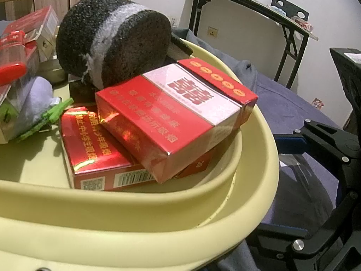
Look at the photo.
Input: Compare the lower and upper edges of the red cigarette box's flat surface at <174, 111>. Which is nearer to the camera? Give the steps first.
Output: Normal (right, down, forward): x=0.28, y=-0.69, z=-0.66
Result: Lower.
